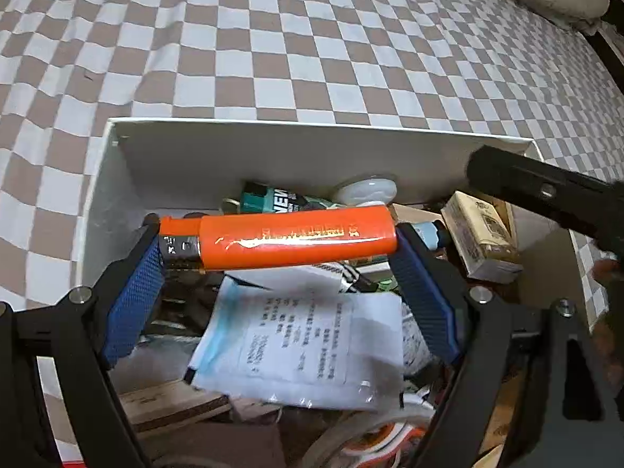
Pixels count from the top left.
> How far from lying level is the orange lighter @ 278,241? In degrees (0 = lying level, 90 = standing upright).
9°
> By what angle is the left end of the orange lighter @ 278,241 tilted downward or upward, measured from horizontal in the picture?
Down by 4°
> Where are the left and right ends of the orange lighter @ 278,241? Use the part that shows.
160,244 and 396,228
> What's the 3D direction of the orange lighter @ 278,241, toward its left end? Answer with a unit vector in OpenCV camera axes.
x=-0.98, y=0.08, z=-0.19
